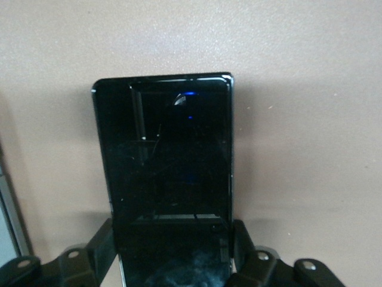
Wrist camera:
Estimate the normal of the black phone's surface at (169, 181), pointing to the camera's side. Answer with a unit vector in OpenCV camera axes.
x=-0.02, y=0.28, z=-0.96
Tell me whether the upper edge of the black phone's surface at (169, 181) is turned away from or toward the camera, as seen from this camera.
toward the camera
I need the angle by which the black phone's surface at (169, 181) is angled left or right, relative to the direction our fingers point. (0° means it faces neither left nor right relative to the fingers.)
left by 2 degrees
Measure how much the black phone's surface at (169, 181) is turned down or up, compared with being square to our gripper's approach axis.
down by 10 degrees
